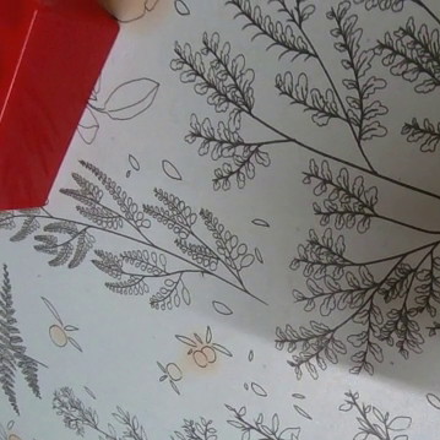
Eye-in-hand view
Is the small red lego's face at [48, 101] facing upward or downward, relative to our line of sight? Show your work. Normal (right, down, forward): [0.56, 0.71, -0.42]
Result: Down.
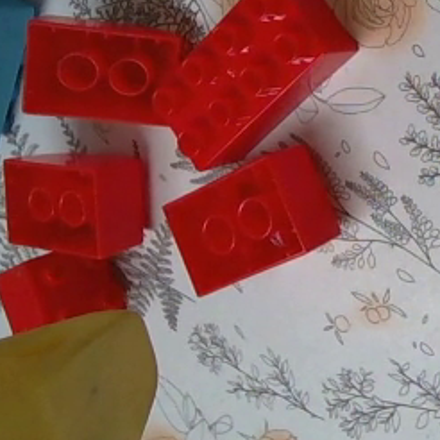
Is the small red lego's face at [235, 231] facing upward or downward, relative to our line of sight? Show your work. Normal (right, down, forward): [-0.61, 0.24, -0.75]
Result: Down.
